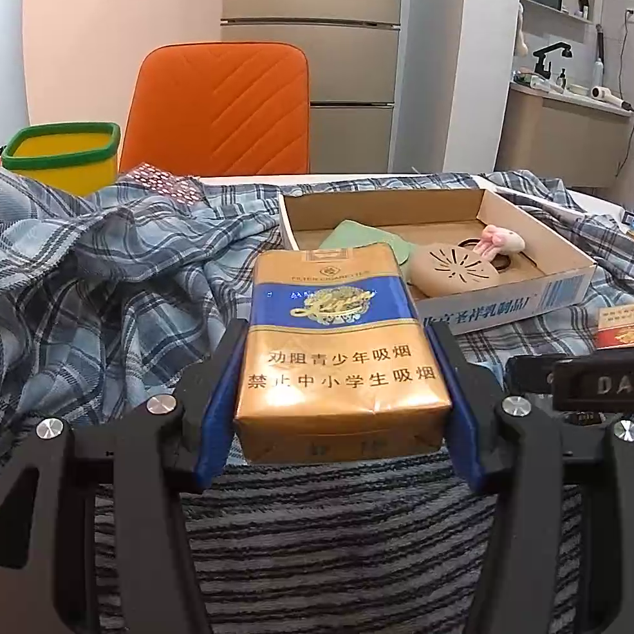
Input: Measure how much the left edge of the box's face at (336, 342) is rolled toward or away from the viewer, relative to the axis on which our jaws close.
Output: Away by 2 degrees
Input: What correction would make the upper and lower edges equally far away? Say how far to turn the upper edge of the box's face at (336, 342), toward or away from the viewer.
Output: Turn it toward the viewer by 44 degrees
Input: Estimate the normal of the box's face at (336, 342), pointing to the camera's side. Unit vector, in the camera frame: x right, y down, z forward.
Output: x=-0.05, y=-0.74, z=-0.67
